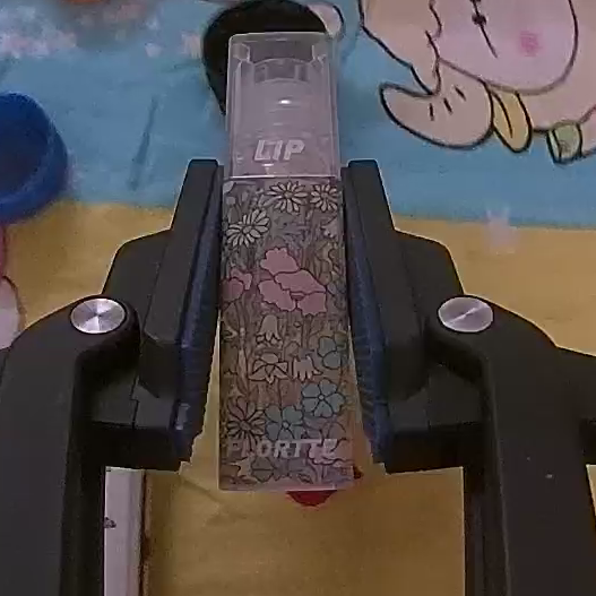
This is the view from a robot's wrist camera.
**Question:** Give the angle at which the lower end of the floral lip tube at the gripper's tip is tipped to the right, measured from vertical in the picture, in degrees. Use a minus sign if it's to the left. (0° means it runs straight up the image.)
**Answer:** 0

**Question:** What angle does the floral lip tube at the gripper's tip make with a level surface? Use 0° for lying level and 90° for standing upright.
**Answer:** 1°

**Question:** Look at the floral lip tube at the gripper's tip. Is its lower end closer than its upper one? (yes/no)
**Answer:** Yes

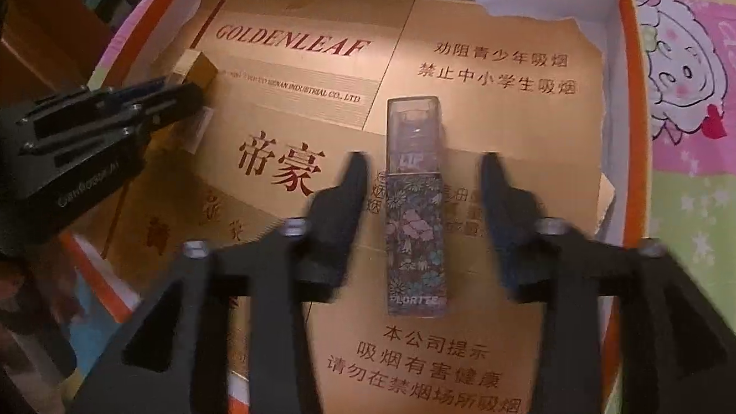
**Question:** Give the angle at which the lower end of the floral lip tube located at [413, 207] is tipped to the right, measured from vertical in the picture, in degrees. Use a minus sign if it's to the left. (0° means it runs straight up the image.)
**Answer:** 2

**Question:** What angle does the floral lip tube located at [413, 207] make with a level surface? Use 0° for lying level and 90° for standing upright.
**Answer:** 2°

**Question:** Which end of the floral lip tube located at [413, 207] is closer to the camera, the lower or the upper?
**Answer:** Lower

